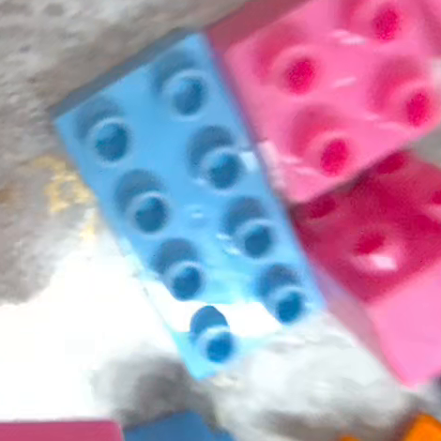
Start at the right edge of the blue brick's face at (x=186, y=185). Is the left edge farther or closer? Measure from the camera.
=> Closer.
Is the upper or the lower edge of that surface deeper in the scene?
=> Lower.
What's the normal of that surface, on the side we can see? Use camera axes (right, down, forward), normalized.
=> x=0.36, y=0.37, z=-0.85
